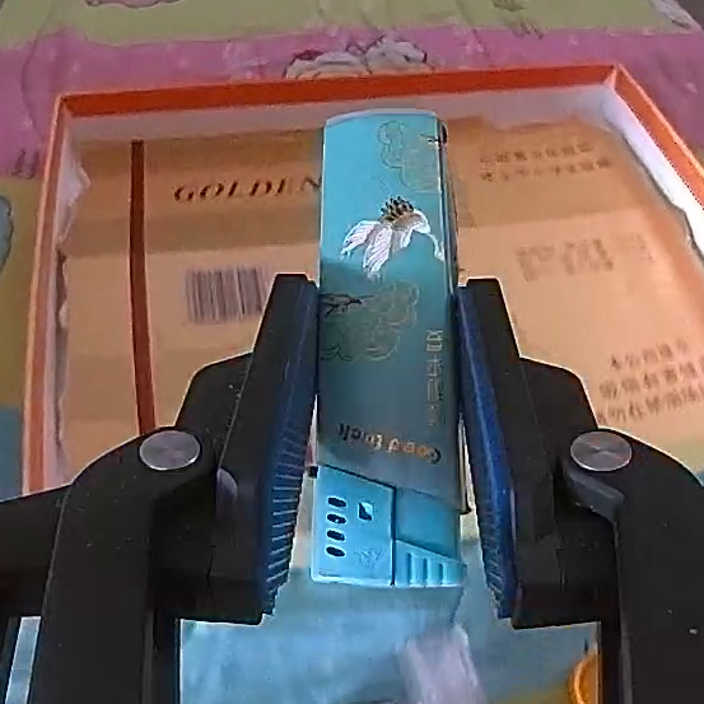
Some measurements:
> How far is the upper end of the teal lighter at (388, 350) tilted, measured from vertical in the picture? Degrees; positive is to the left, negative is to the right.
2
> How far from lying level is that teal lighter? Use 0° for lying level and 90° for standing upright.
20°.
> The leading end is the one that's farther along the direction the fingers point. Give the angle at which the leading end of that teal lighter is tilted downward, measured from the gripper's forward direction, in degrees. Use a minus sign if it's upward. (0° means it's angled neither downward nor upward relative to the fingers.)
-40
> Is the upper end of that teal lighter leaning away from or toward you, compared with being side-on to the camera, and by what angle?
18° away from me.
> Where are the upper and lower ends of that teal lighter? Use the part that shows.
(379, 111) and (398, 587)
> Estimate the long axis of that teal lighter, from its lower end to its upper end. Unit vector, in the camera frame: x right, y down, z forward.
[-0.02, -0.96, 0.28]
